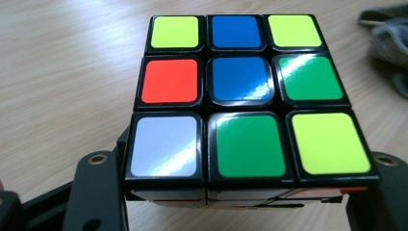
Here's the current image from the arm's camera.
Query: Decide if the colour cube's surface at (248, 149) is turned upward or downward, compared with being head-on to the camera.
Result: Up.
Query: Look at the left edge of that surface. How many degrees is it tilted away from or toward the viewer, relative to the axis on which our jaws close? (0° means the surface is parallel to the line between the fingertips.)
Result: 2° away.
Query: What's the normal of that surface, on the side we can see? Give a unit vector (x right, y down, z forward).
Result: (-0.04, -0.48, -0.88)
